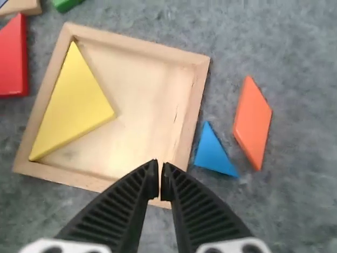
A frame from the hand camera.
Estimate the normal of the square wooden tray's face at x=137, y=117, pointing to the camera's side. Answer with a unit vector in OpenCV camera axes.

(0.02, -0.19, -0.98)

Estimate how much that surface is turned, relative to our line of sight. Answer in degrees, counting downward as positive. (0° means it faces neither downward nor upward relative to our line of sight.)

-13

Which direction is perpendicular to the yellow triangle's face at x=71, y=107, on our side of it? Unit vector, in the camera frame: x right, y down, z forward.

(0.00, -0.20, -0.98)

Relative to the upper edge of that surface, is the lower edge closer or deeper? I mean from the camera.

Closer.

